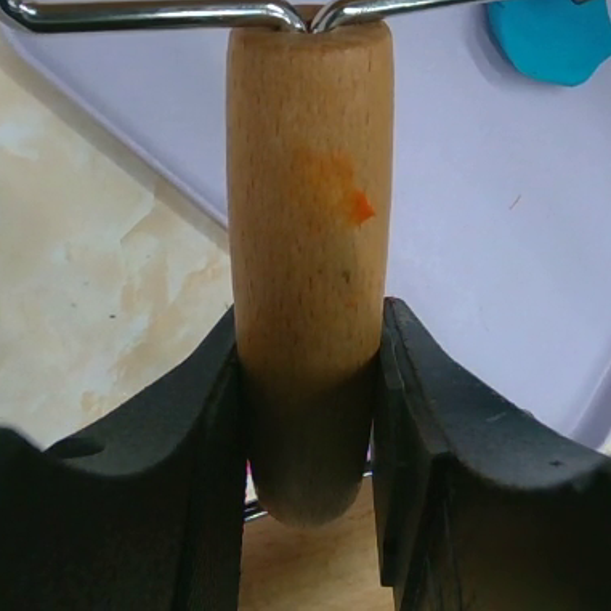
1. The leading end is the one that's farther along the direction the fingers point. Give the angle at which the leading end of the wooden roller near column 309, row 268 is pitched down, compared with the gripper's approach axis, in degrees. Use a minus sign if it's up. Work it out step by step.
Ends: upper column 311, row 22; lower column 307, row 525
Axis, lower to upper (right, down, forward): (0.00, -0.87, -0.50)
Fingers: (0.02, -0.83, 0.56)
Result: -64
